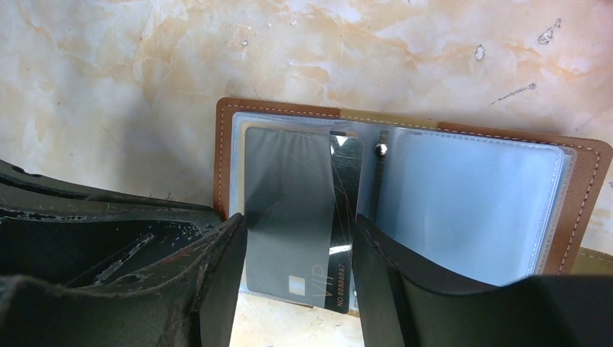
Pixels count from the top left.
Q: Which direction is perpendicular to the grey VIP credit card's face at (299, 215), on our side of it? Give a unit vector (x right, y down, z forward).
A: x=-0.24, y=0.21, z=-0.95
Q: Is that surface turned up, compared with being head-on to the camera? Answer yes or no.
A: no
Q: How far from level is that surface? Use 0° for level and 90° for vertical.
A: 2 deg
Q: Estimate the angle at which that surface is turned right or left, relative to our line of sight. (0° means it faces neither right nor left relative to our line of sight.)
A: 16 deg left
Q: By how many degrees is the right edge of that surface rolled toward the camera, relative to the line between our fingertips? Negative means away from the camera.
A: 14
